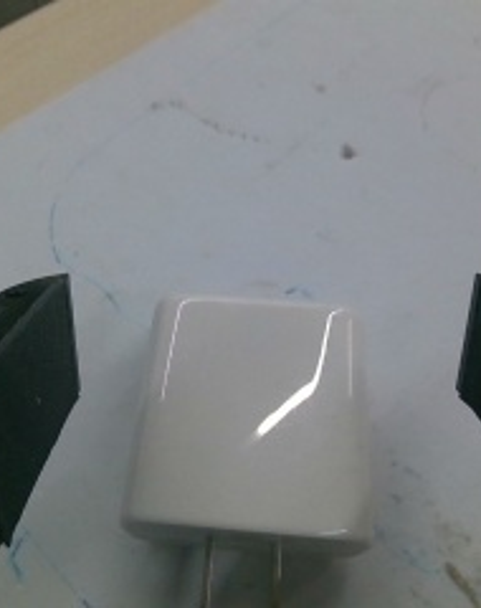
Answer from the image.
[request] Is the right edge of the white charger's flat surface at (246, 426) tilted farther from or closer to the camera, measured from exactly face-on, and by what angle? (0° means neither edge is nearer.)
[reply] 1 deg farther.
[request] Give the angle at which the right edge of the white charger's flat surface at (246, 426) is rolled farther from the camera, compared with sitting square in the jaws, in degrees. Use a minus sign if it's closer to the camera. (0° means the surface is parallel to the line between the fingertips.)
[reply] -2
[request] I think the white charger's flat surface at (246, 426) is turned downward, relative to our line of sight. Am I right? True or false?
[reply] False.
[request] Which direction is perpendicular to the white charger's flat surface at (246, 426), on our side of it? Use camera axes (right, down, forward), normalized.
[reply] [0.00, -0.49, -0.87]
